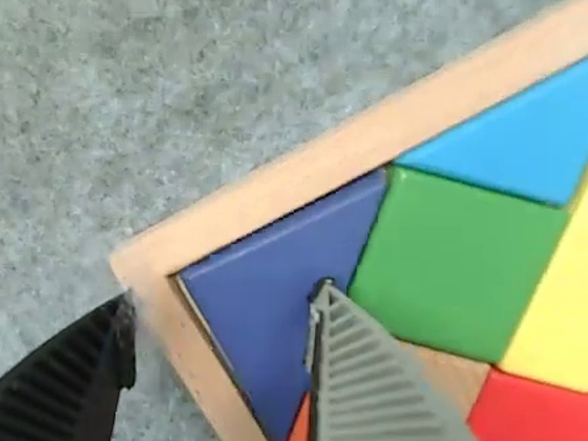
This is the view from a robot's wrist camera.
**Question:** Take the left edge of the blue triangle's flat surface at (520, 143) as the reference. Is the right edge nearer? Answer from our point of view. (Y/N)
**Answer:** N

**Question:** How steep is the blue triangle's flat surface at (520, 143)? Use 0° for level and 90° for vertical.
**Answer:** 1 degree

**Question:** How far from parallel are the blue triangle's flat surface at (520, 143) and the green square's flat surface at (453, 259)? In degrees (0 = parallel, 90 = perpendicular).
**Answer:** 0 degrees

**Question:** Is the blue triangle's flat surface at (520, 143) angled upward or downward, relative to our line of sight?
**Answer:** down

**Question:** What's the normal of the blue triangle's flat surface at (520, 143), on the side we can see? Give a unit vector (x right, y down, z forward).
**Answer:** x=0.11, y=0.27, z=-0.96

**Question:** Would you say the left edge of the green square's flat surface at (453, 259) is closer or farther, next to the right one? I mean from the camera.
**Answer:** closer

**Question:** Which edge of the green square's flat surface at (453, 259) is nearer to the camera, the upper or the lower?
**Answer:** upper

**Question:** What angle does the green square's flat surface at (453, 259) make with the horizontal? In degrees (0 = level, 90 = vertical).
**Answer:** 1 degree

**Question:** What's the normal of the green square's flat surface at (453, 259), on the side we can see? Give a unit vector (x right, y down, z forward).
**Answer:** x=0.11, y=0.27, z=-0.96

